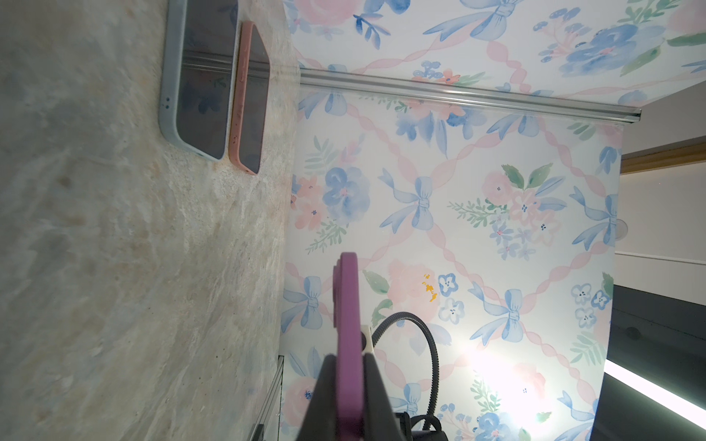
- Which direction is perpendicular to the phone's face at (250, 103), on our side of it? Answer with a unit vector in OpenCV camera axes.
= x=0.99, y=0.11, z=0.04
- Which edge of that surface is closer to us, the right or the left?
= the left edge
